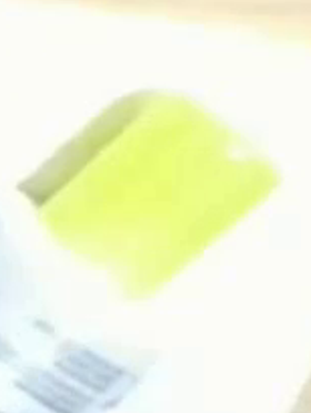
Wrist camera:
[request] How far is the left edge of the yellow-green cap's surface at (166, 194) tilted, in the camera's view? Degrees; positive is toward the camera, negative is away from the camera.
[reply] 11
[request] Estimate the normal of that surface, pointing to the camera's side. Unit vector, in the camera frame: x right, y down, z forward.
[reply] x=0.18, y=-0.06, z=-0.98
